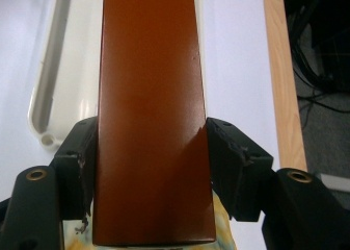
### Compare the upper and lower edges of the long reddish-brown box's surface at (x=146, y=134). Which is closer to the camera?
The lower edge.

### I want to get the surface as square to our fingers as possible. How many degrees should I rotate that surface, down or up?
Turn it down by 32 degrees.

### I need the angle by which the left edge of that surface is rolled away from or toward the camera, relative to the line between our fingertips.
Toward the camera by 3 degrees.

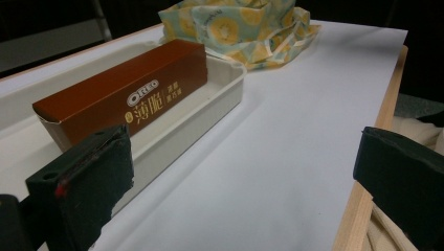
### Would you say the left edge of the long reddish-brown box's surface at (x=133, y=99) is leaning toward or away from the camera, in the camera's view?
Toward the camera.

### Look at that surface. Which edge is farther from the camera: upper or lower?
The lower edge.

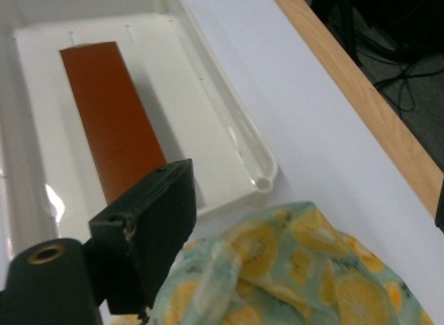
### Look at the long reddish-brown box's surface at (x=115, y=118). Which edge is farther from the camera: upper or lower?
The upper edge.

